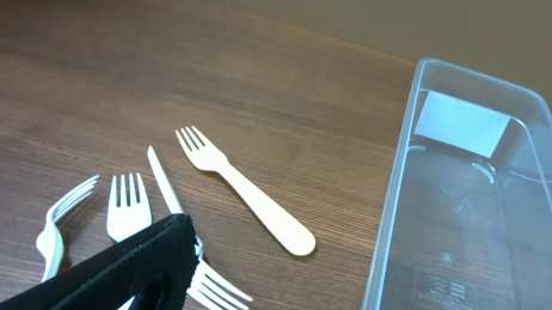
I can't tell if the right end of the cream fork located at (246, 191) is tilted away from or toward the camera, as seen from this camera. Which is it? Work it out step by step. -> Ends: right (312, 252); left (178, 127)
Axis, left to right (right, down, forward): x=0.64, y=0.54, z=-0.54
Result: toward the camera
